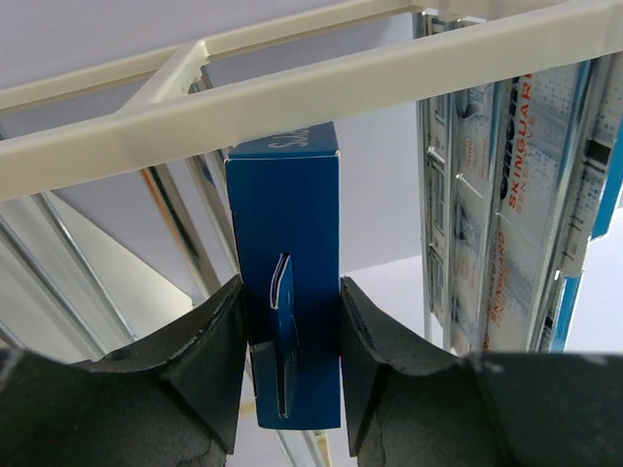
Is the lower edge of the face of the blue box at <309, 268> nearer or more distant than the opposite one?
more distant

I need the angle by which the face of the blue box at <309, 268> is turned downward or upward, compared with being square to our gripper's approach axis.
upward by 28 degrees

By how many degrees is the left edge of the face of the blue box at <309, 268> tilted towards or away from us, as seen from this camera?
away from us by 4 degrees

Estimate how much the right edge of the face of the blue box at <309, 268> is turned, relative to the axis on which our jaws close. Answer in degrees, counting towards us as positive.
3

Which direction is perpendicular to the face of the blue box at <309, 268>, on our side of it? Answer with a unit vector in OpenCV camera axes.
x=-0.06, y=0.38, z=-0.92

